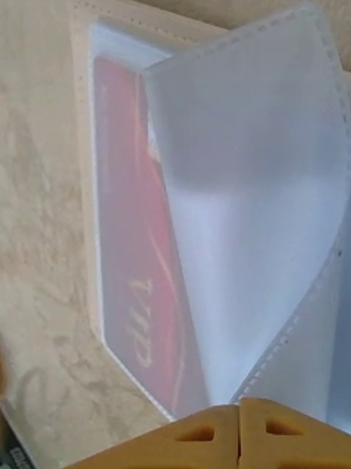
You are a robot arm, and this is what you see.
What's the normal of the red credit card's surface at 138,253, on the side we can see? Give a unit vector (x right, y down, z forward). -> (-0.82, 0.27, -0.51)
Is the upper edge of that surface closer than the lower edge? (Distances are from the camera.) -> Yep
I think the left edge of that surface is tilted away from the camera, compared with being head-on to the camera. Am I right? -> Yep
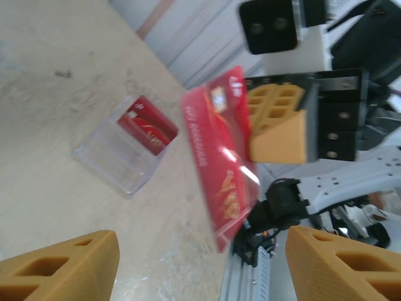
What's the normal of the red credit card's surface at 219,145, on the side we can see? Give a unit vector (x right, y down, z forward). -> (0.74, 0.09, -0.67)
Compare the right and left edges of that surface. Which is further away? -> Right
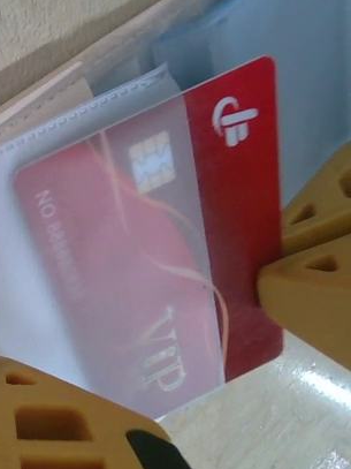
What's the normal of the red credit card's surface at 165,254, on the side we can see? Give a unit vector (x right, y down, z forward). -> (0.55, 0.44, -0.71)
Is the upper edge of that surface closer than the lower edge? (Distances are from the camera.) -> Yep
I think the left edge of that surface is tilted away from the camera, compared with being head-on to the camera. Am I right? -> Nope
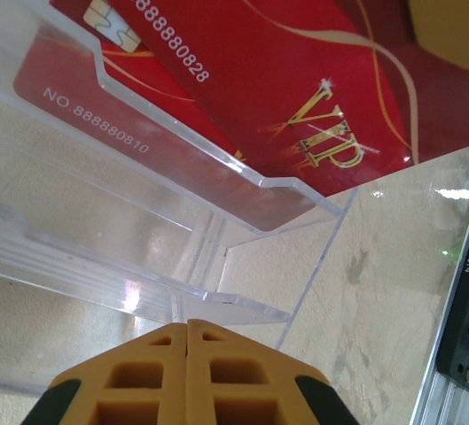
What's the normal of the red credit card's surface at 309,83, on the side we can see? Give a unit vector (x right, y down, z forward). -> (0.00, 0.82, -0.57)
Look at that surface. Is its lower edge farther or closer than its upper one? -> Farther
